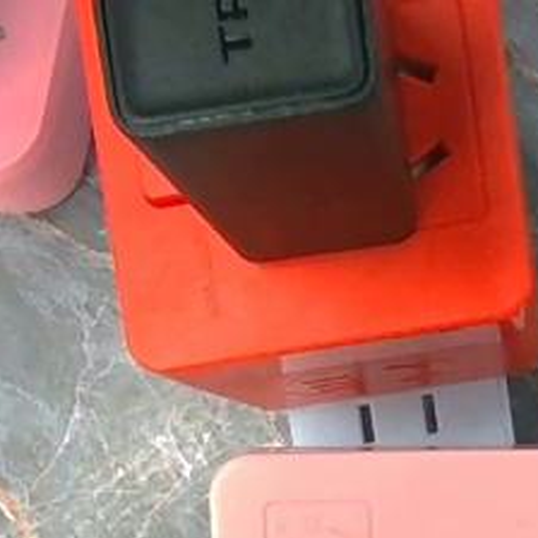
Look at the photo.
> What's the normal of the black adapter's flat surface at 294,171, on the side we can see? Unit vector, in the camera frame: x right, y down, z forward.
(0.11, 0.96, -0.27)
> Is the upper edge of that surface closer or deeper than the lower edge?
closer
